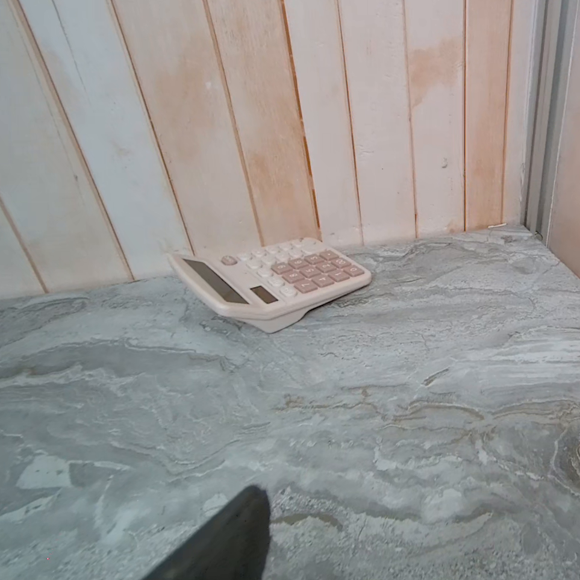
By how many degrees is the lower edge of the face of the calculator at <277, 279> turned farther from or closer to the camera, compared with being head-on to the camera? 64° closer.
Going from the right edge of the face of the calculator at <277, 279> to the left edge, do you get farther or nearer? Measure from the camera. Farther.
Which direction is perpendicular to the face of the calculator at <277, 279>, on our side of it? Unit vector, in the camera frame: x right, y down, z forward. (-0.08, -0.89, -0.45)
